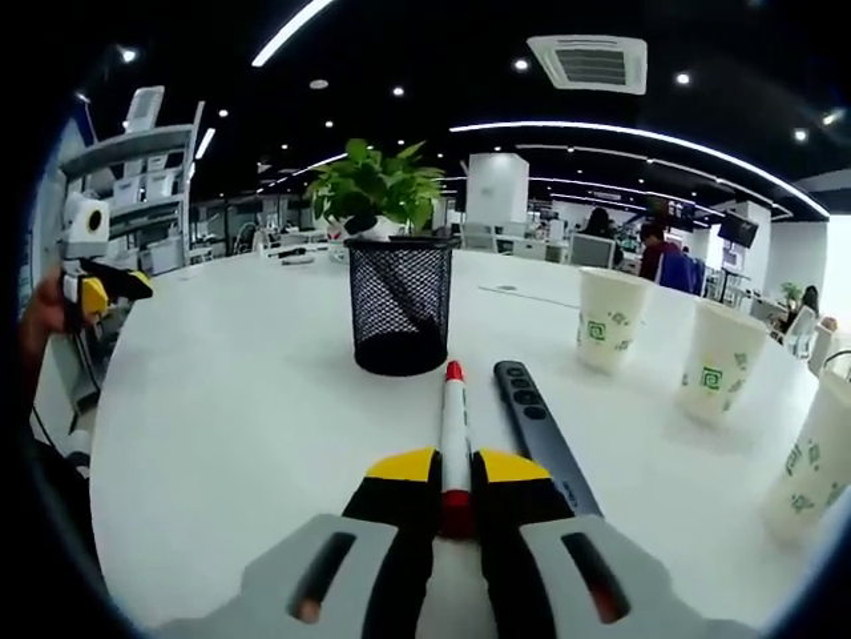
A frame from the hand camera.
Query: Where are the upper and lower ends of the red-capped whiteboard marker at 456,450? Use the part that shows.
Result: 454,361 and 458,538
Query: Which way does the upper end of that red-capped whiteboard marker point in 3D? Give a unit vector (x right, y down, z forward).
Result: x=0.09, y=-0.20, z=0.97
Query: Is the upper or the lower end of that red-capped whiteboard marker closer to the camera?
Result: the lower end
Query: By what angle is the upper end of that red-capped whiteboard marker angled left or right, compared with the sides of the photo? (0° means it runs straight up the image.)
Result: left by 1°
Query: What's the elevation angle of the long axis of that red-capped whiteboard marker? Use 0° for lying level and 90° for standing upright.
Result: 8°
